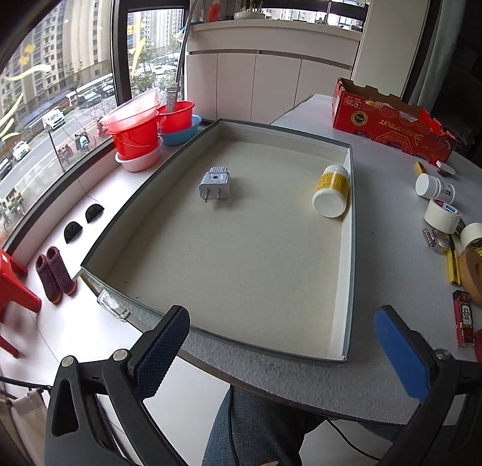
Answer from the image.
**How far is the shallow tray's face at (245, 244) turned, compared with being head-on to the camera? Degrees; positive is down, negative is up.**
-37

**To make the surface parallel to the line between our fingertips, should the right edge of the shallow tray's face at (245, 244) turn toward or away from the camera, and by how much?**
turn it toward the camera by 7 degrees

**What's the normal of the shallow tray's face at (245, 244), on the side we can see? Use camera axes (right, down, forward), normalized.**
x=-0.01, y=-0.64, z=-0.77

